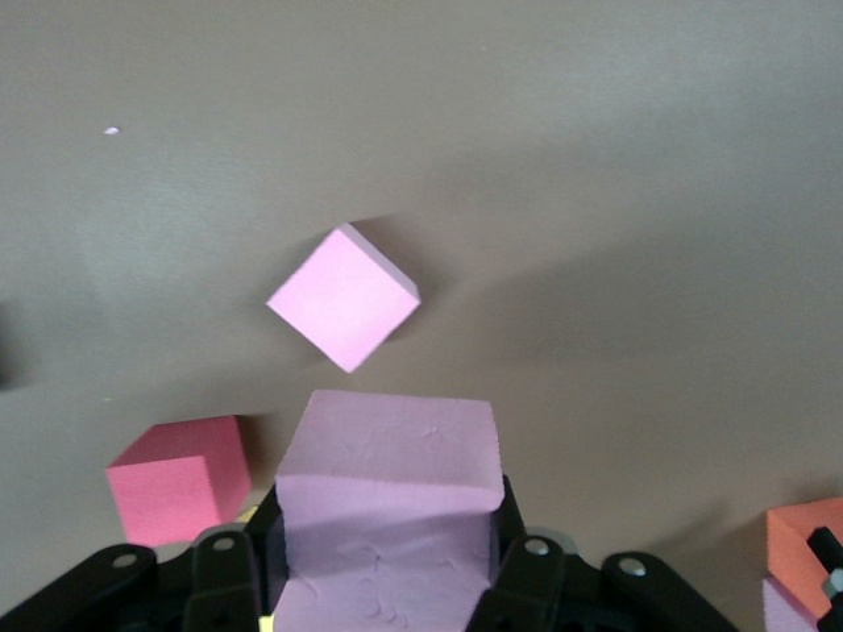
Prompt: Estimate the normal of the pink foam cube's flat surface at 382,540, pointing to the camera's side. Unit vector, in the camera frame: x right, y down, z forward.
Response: [-0.02, 0.25, -0.97]

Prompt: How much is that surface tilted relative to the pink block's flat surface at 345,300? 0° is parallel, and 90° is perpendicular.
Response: 4°

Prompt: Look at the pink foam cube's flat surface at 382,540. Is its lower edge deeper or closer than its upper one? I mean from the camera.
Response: Deeper

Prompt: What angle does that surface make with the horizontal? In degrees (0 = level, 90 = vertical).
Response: 4°

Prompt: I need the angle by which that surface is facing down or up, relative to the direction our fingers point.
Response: Down by 10°

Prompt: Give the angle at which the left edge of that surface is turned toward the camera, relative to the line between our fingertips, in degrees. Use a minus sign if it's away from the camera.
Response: -1

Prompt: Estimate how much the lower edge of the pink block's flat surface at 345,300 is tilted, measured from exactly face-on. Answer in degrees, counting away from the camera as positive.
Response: 12

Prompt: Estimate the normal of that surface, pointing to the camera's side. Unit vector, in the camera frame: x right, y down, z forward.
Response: [0.05, 0.24, -0.97]

